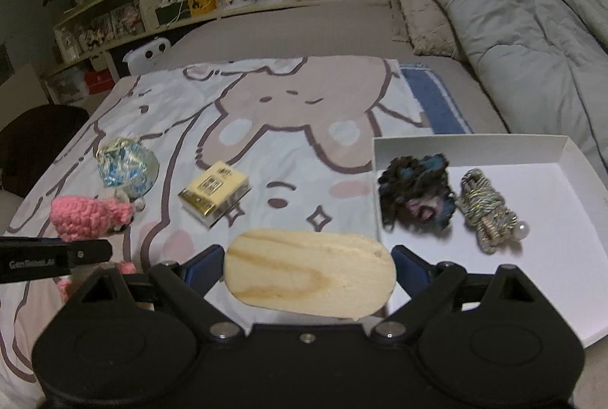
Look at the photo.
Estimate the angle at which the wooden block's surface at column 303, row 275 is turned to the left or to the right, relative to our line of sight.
11° to the left

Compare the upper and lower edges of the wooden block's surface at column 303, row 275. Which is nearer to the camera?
the lower edge

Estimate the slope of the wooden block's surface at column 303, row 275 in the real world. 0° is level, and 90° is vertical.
13°

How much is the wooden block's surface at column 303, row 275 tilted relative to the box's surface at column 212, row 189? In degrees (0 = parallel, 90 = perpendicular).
17°

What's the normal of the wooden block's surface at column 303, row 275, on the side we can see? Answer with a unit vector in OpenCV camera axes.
x=-0.19, y=-0.41, z=-0.89

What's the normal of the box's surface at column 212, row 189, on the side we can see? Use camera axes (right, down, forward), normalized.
x=0.02, y=-0.59, z=-0.81

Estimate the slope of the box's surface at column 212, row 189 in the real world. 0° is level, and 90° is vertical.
8°

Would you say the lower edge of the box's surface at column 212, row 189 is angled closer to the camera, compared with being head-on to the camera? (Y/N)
Y

